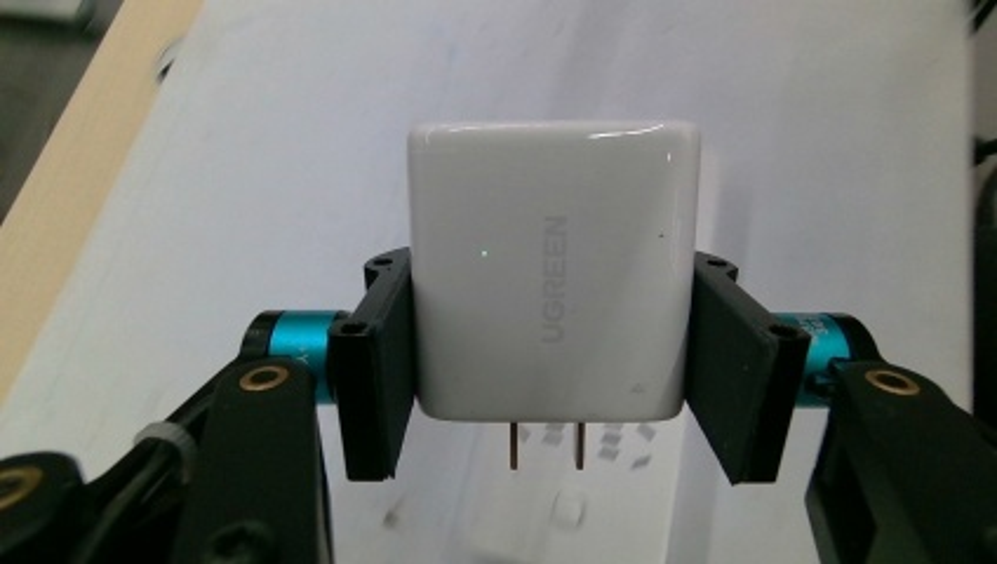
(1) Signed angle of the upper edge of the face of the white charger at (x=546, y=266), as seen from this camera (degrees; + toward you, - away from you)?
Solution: 11
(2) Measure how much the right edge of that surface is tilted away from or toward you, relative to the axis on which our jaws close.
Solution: toward me by 3 degrees
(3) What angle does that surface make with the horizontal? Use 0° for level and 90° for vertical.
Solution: 30 degrees
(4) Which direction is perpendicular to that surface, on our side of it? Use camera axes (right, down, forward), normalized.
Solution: [-0.06, 0.22, -0.97]
